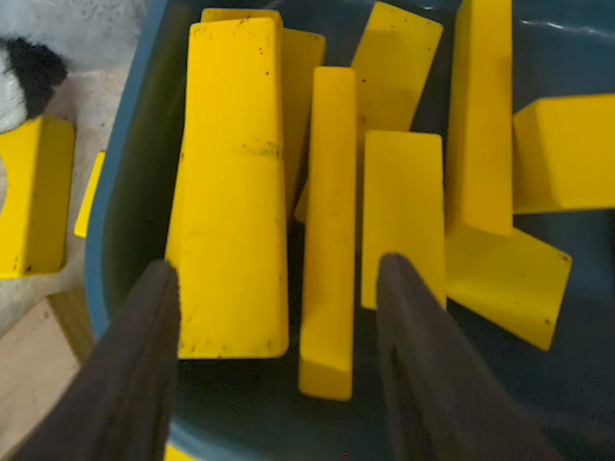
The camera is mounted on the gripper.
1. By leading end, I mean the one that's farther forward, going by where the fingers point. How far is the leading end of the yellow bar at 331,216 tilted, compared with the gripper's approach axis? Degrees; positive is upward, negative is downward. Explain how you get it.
Ends: upper 335,67; lower 327,398
Axis, lower to upper (right, down, forward): [0.06, -1.00, 0.01]
Fingers: [-0.05, -0.74, 0.67]
Result: 42
